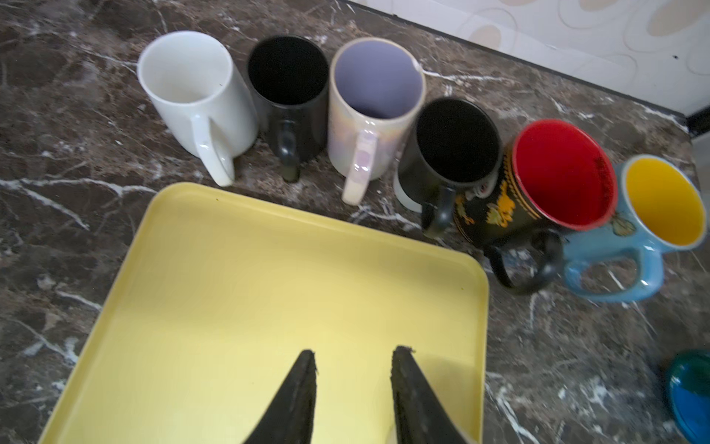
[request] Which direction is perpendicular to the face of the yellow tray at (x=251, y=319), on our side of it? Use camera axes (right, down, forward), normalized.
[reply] [0.13, -0.28, -0.95]
